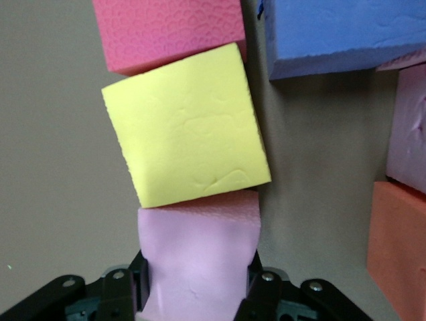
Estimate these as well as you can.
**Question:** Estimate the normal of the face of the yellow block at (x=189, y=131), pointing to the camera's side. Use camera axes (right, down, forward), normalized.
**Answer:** [-0.13, 0.21, -0.97]

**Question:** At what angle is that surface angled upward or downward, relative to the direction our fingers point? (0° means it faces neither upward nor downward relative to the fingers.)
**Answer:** down by 8 degrees

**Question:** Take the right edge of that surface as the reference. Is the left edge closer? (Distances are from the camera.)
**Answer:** no

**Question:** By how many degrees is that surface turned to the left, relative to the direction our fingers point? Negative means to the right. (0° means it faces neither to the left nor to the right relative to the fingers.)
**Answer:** 7

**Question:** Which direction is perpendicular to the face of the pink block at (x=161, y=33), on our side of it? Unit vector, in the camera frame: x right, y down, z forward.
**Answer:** [-0.13, 0.22, -0.97]

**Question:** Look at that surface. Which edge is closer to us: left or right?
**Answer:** right

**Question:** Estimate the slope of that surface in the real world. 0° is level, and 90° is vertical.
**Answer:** 1 degree

